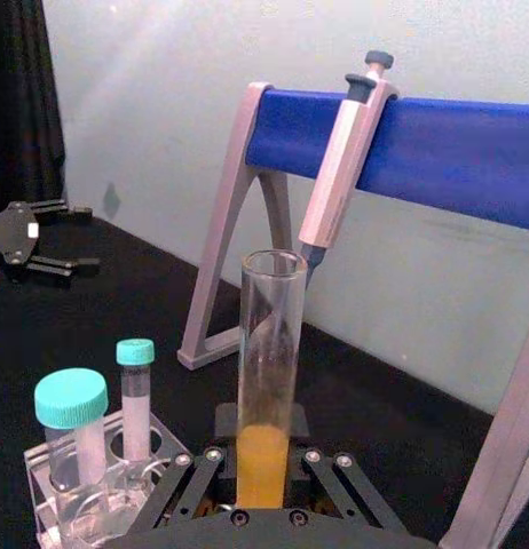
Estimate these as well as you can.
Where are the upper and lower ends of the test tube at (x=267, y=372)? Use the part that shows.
(x=275, y=250) and (x=258, y=508)

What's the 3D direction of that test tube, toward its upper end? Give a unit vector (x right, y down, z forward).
x=0.05, y=-0.91, z=-0.41

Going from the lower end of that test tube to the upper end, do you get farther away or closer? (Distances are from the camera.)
closer

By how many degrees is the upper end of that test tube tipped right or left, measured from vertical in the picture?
4° right

